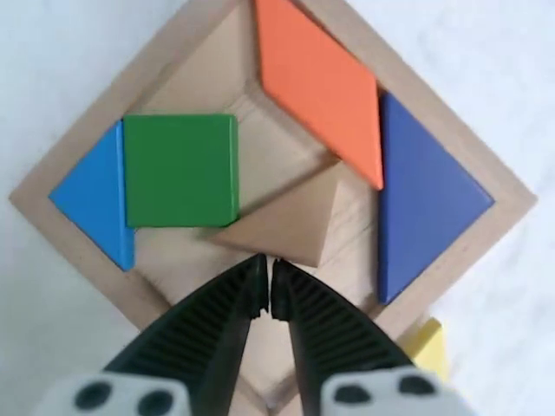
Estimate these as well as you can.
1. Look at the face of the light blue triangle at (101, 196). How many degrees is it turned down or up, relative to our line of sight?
4° down.
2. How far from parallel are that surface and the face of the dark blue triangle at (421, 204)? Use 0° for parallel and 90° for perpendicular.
3°.
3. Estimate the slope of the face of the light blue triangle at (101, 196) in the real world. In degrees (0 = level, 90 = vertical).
0°.
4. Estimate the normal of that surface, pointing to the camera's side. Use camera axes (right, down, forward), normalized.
x=-0.06, y=0.09, z=-0.99
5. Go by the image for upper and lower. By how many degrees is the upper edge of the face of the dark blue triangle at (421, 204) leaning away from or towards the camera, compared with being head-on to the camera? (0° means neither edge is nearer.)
3° towards.
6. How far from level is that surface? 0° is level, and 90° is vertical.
3°.
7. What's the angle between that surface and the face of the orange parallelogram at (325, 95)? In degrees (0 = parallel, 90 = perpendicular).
1°.
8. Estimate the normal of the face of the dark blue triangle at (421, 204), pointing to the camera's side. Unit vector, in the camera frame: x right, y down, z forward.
x=-0.01, y=0.06, z=-1.00
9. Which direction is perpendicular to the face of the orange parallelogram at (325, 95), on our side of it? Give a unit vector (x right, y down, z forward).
x=-0.03, y=0.07, z=-1.00
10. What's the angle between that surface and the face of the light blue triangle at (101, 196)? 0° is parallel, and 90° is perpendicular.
2°.
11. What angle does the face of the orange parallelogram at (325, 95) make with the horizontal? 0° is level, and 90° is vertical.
2°.
